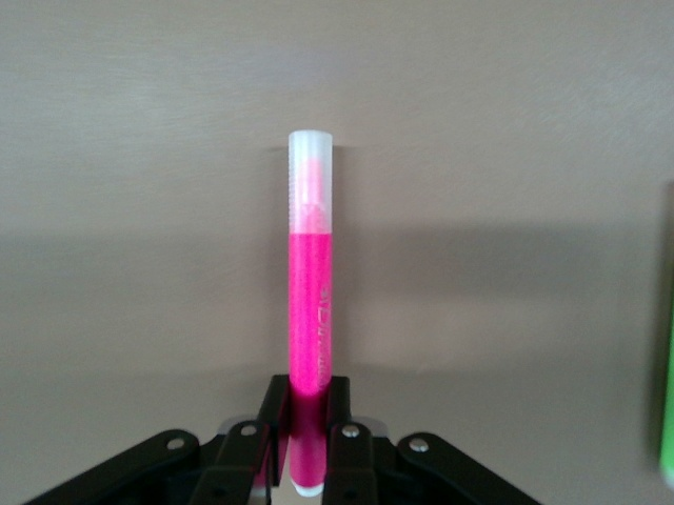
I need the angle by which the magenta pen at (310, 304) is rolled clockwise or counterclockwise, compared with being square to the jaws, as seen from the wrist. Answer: clockwise by 1 degree
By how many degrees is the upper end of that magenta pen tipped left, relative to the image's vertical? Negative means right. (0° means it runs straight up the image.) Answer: 0
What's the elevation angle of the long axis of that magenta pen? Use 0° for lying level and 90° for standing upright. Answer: 7 degrees
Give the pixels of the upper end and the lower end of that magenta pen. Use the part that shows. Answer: (311, 130) and (309, 496)
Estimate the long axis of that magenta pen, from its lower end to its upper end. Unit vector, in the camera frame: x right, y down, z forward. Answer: x=0.01, y=-1.00, z=-0.06
